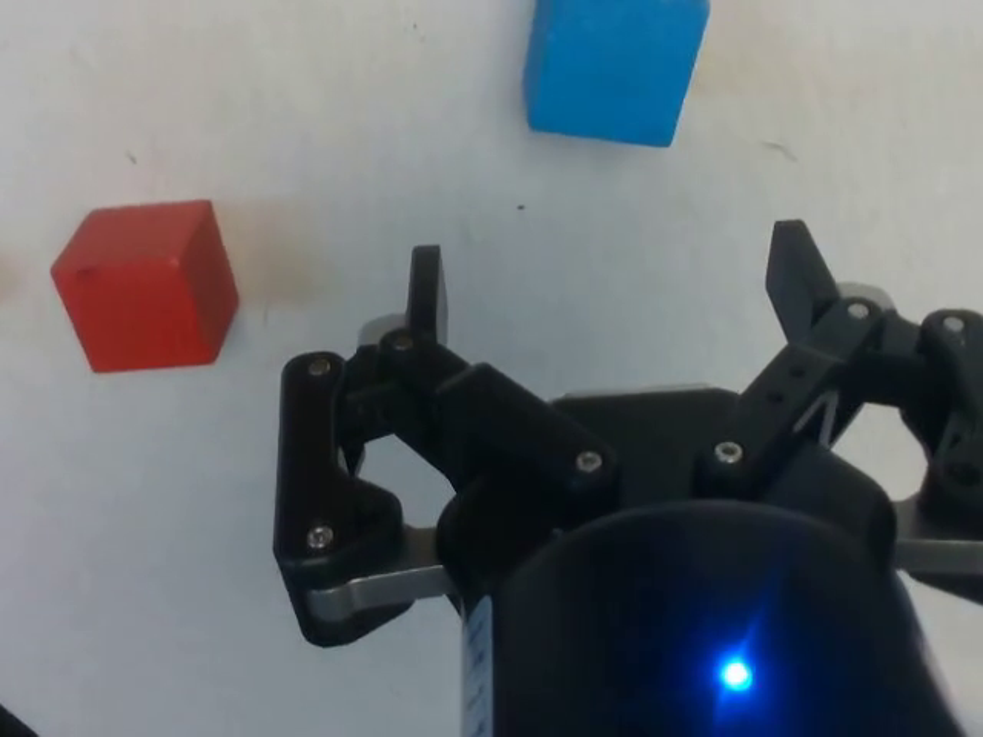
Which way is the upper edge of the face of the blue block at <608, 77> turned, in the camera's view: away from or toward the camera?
toward the camera
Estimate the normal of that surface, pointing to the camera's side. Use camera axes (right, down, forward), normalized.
x=-0.02, y=0.62, z=-0.78
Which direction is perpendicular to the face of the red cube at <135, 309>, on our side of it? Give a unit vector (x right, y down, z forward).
x=0.02, y=0.59, z=-0.81
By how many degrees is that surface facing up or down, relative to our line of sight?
34 degrees down
